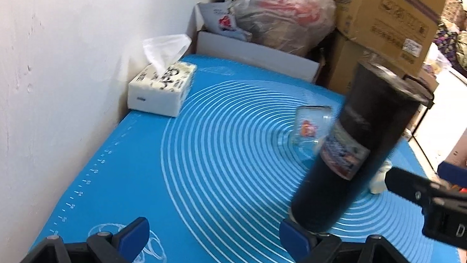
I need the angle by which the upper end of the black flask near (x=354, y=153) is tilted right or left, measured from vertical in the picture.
31° right
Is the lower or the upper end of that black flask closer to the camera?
the upper end
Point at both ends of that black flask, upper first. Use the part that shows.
(x=395, y=74) and (x=302, y=226)
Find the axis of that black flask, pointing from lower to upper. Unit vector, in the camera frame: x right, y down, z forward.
x=0.19, y=-0.80, z=-0.56
